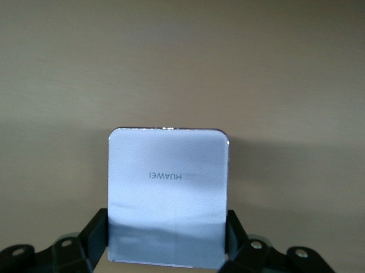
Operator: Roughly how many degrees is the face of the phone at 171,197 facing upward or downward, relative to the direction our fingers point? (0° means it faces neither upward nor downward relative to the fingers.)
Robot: 4 degrees up
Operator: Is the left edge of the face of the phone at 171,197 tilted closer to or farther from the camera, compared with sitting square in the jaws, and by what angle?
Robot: 6 degrees farther
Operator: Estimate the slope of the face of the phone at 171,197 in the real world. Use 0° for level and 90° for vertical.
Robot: 8 degrees
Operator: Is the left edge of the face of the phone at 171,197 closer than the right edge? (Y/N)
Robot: N
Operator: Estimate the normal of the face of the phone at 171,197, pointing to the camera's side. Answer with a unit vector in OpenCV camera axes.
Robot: x=-0.10, y=0.04, z=-0.99
